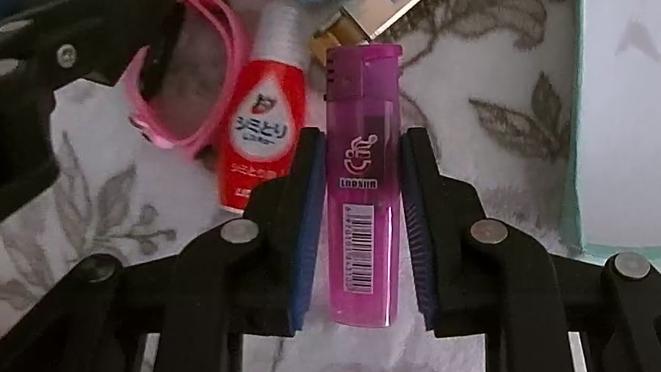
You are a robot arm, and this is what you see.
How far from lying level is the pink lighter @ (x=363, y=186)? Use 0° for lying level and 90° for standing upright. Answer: 3 degrees
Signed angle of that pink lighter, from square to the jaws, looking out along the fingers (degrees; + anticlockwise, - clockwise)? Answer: 1
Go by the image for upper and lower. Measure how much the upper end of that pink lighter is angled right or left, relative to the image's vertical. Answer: 1 degree left
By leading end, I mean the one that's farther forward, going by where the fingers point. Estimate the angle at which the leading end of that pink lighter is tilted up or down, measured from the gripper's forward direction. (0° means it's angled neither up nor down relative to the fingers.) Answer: 59 degrees up
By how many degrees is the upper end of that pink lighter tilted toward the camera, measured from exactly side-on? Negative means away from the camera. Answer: 4
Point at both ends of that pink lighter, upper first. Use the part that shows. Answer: (x=361, y=43) and (x=365, y=327)
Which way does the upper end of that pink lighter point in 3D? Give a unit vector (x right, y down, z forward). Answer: [-0.01, -1.00, -0.06]
